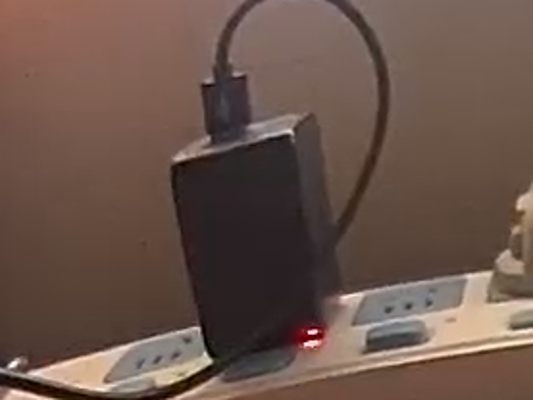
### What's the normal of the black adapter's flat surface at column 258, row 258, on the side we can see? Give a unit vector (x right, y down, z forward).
[-0.15, 0.20, -0.97]

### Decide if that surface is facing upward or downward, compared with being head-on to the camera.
down

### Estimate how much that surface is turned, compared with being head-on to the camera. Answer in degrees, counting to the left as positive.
9

